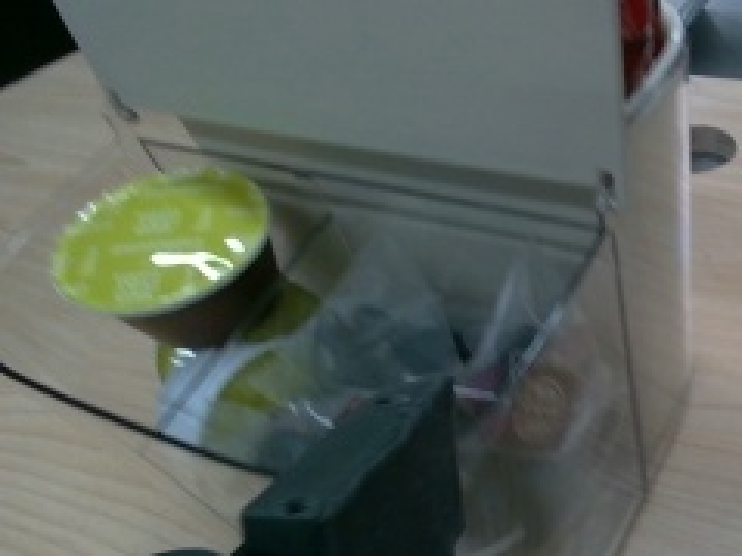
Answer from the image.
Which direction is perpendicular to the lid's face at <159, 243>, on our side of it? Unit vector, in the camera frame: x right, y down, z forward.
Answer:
[-0.35, -0.66, -0.66]
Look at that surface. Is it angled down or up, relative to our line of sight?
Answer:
Up.
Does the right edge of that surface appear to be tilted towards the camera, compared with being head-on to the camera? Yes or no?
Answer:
Yes.
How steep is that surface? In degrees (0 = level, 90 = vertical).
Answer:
6°.
